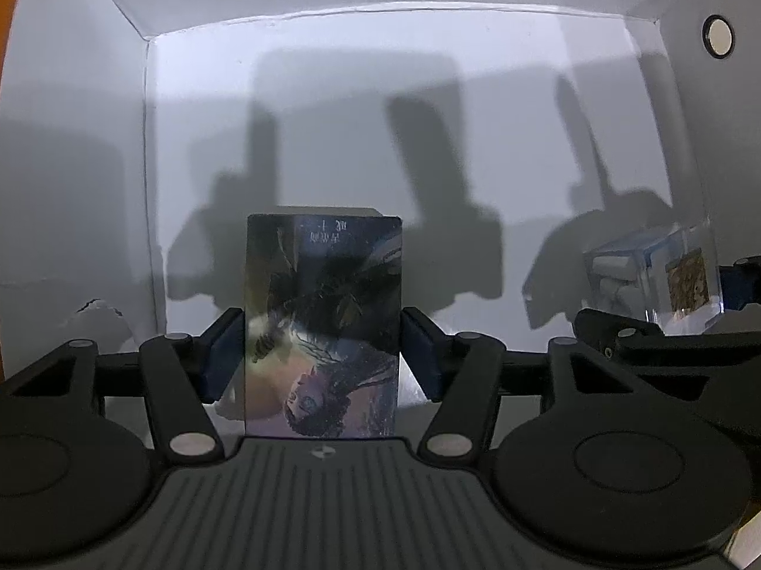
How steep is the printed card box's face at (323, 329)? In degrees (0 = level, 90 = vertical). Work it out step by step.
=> Normal (right, down, forward): [0.10, -0.10, -0.99]
Up: [0.11, 0.04, -0.99]
Result: 8°.
